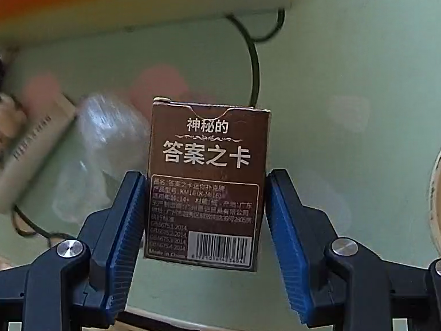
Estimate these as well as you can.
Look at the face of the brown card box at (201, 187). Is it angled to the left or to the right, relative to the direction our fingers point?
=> Left
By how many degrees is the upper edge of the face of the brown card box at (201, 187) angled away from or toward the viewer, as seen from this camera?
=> Toward by 6 deg
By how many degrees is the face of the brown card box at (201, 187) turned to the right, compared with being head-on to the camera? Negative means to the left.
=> -10
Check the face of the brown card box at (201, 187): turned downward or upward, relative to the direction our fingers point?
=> Up
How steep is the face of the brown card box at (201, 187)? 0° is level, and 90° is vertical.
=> 17 deg
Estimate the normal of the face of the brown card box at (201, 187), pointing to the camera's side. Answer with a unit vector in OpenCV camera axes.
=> x=-0.12, y=0.05, z=-0.99
